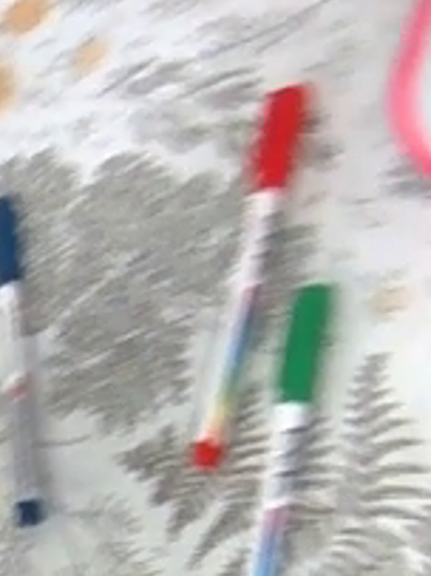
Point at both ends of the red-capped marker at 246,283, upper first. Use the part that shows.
289,85 and 206,467
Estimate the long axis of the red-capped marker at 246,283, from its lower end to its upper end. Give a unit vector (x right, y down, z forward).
(0.16, -0.93, 0.34)
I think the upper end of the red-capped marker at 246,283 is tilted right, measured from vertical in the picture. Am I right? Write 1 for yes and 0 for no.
1
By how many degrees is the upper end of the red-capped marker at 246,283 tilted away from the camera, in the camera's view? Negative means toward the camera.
20
